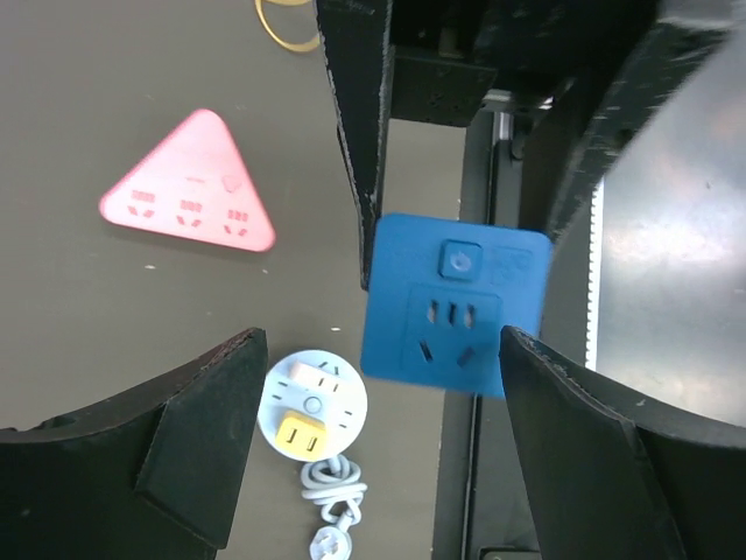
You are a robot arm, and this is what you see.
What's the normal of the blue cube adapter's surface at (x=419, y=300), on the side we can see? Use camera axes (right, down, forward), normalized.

x=-0.08, y=0.07, z=-0.99

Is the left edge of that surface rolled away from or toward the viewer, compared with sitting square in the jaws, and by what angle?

Away from the viewer by 3 degrees.

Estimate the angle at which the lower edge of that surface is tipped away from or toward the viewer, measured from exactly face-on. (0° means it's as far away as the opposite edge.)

Away from the viewer by 6 degrees.

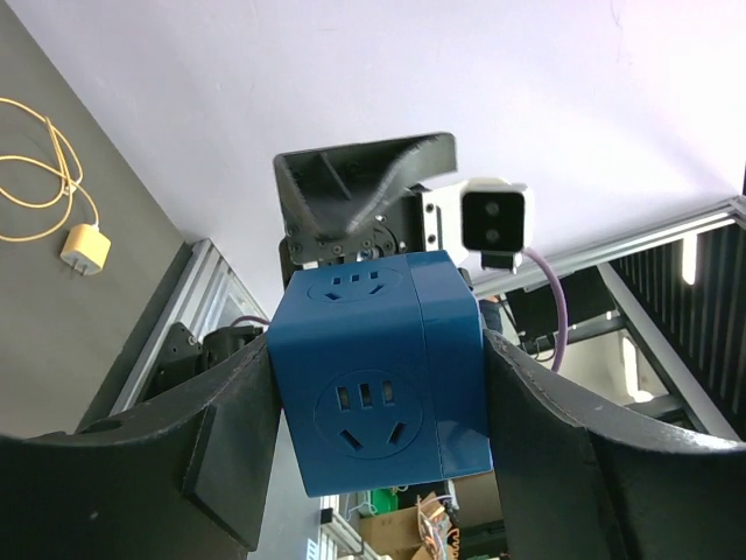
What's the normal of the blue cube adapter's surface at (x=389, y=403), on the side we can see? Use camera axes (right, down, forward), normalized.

x=-0.03, y=0.30, z=-0.95

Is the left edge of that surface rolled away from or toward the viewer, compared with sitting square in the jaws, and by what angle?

0 degrees.

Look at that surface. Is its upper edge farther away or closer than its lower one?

Closer.

